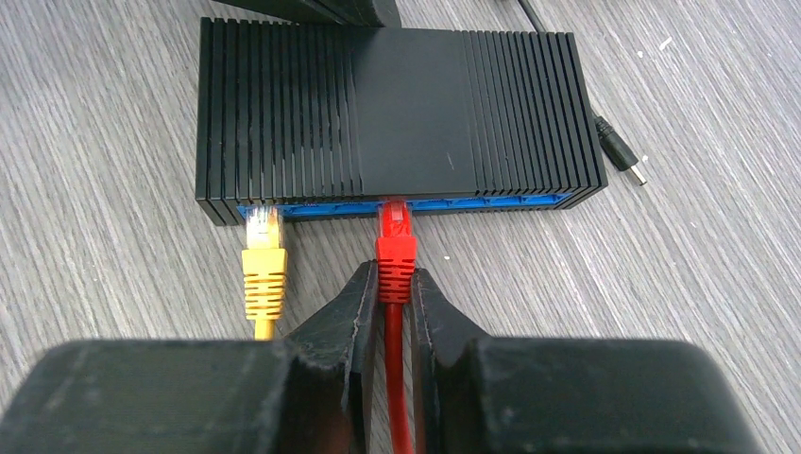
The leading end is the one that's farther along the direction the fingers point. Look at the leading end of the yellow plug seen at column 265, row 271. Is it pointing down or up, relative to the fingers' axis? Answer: Up
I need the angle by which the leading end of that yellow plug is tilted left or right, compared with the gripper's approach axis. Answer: 2 deg left
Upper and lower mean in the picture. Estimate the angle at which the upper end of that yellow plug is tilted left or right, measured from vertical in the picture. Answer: 1 deg right
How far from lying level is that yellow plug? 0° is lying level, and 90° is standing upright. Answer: 7 deg
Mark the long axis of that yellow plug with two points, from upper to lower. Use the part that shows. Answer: column 266, row 205 and column 264, row 339
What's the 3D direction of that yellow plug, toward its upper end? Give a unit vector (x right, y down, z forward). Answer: (-0.02, -0.99, 0.10)
